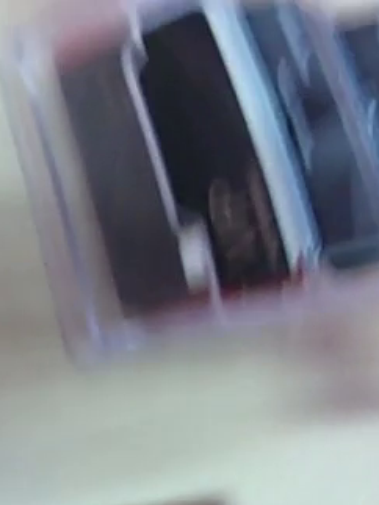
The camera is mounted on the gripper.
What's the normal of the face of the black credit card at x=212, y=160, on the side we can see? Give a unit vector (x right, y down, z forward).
[-0.41, -0.03, -0.91]

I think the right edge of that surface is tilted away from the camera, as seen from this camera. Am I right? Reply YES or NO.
NO

